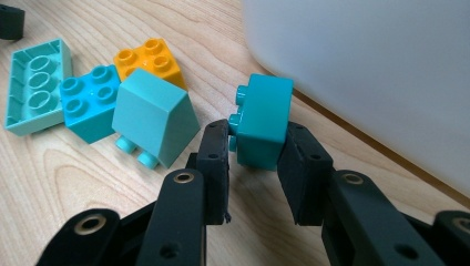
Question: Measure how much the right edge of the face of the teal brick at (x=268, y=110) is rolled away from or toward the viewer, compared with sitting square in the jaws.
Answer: toward by 1 degree

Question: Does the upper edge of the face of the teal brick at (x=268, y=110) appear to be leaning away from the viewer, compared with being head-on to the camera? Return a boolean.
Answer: true

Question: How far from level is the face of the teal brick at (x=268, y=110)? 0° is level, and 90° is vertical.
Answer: 3 degrees

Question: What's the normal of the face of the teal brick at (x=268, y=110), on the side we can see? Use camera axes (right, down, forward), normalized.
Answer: [-0.01, -0.48, -0.88]

